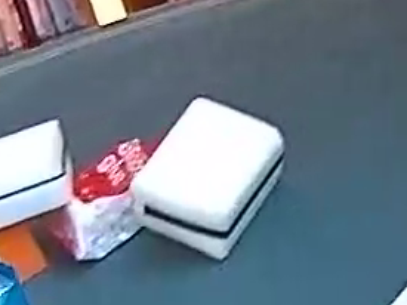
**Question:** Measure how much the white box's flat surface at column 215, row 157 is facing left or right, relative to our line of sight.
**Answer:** right by 2 degrees

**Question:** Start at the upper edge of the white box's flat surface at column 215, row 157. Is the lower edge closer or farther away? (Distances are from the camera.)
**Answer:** closer

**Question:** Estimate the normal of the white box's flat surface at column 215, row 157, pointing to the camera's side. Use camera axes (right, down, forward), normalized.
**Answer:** (0.01, -0.71, -0.71)

